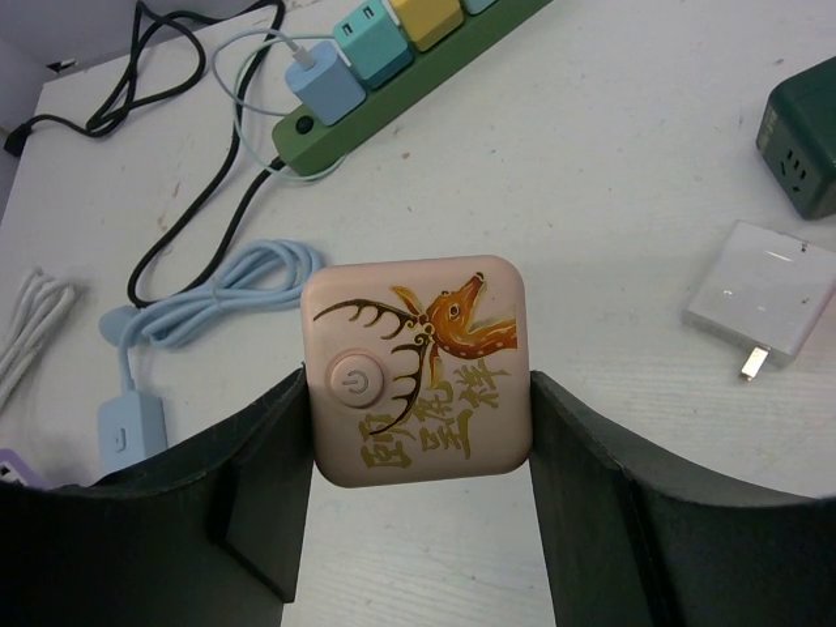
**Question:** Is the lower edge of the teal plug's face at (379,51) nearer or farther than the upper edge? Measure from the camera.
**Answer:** farther

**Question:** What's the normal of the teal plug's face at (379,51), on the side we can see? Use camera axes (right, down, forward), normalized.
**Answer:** x=0.39, y=0.78, z=-0.49

